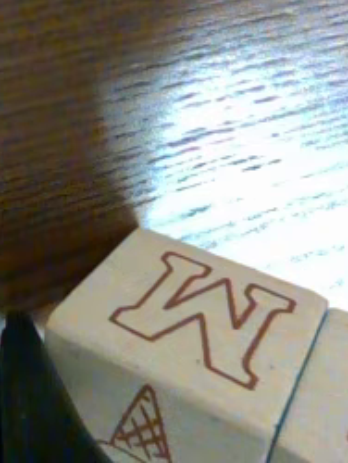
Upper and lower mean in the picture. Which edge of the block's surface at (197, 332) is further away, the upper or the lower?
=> The upper edge.
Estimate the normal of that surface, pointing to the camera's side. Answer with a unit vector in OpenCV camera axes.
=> [0.14, -0.80, -0.58]
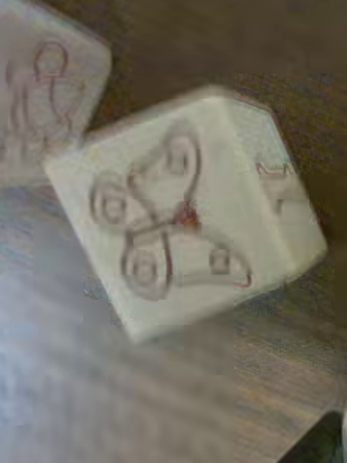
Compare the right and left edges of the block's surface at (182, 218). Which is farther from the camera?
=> The left edge.
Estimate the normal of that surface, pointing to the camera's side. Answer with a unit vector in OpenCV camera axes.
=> [-0.46, 0.12, -0.88]
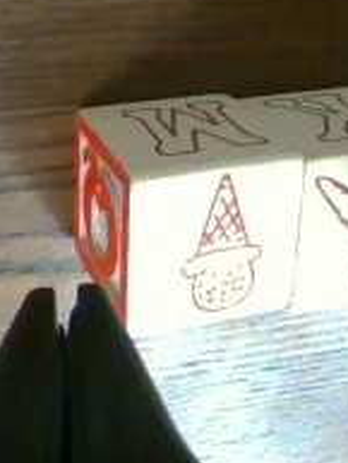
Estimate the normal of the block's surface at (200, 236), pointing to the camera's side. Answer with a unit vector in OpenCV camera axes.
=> [0.34, 0.48, -0.81]
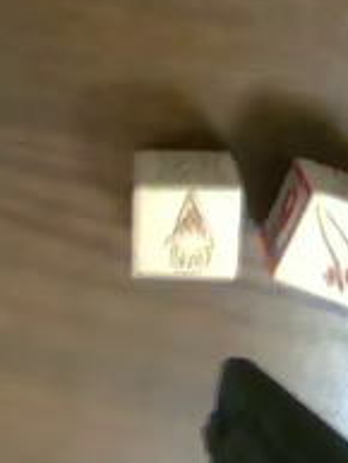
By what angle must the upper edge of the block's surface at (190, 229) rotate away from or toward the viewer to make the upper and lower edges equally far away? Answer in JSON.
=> {"turn": "away", "degrees": 25}
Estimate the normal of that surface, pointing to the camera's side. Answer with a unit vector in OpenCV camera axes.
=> [0.00, 0.42, -0.91]
